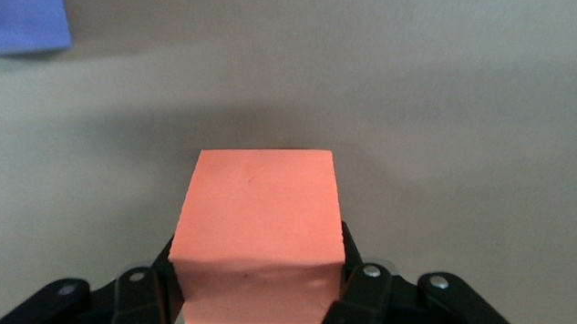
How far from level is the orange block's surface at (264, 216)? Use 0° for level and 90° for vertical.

69 deg.

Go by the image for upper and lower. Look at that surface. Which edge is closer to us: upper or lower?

Lower.

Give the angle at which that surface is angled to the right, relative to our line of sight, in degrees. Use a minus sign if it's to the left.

-4

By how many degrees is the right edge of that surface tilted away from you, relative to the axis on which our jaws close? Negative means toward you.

0

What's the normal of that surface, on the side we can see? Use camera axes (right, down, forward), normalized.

[-0.01, -0.75, -0.66]

